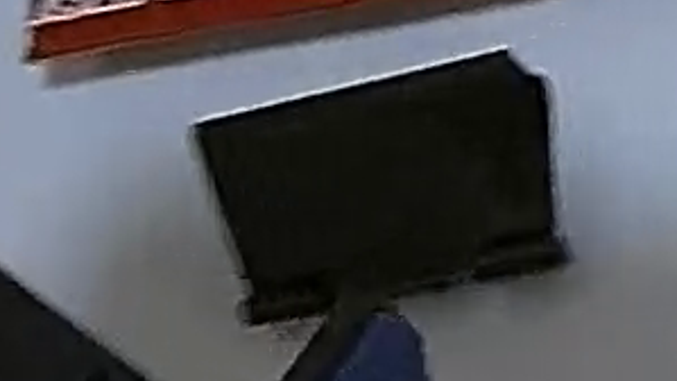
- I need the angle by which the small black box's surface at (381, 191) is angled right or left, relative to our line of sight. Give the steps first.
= Normal (right, down, forward): (-0.38, 0.13, -0.92)
Result: Left by 20°.
